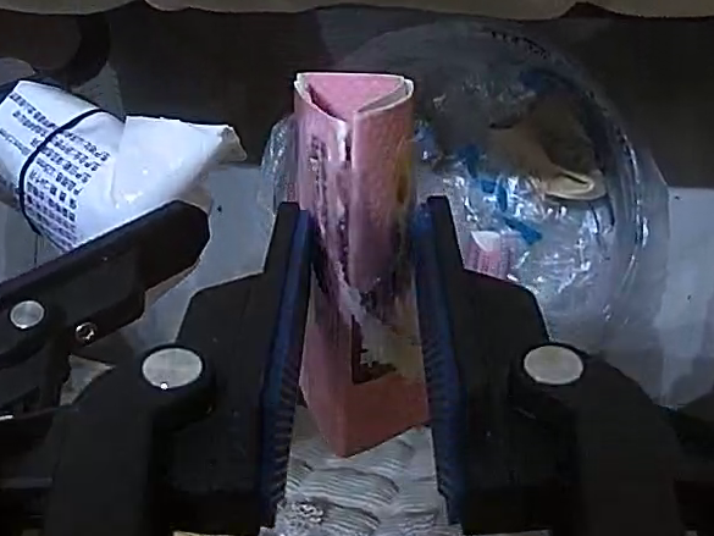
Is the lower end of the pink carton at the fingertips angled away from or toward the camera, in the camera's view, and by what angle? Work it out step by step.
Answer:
Ends: lower [372, 454]; upper [354, 70]
Axis, upper to lower (right, down, forward): x=0.04, y=0.94, z=0.34
Result: away by 21 degrees
